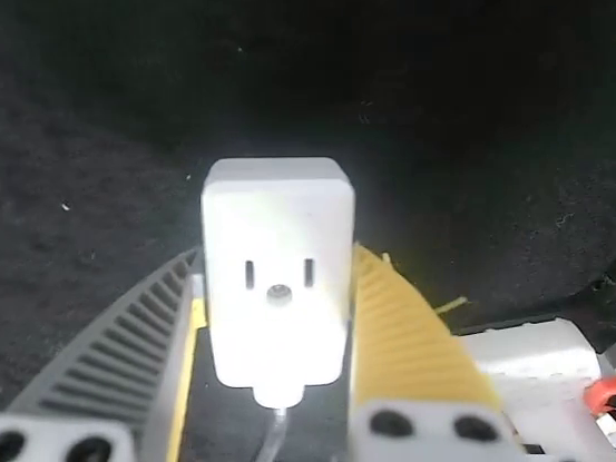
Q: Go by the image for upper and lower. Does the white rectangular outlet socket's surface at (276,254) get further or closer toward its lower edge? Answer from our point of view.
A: Further
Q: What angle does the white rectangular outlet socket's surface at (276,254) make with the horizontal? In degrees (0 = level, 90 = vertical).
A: 13°
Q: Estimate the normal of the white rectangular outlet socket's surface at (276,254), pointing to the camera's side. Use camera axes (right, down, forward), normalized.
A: x=0.05, y=0.49, z=-0.87
